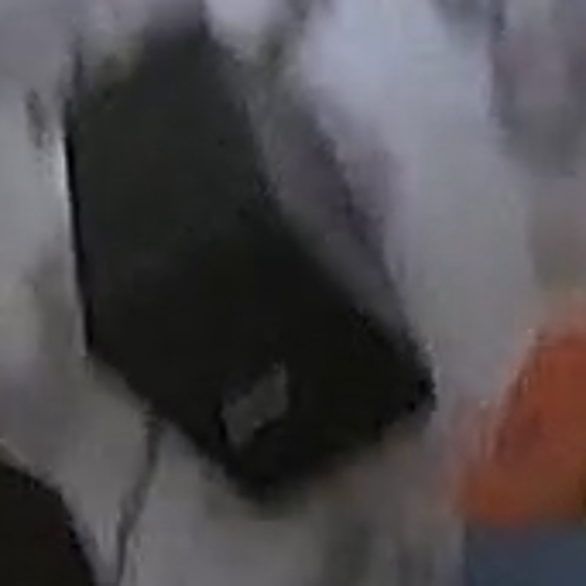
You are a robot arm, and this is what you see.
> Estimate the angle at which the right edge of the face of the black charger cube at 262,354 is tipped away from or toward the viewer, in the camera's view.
away from the viewer by 13°
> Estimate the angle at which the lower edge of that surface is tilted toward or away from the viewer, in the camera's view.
away from the viewer by 41°
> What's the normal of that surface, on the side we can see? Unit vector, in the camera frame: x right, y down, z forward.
[0.17, 0.63, -0.76]
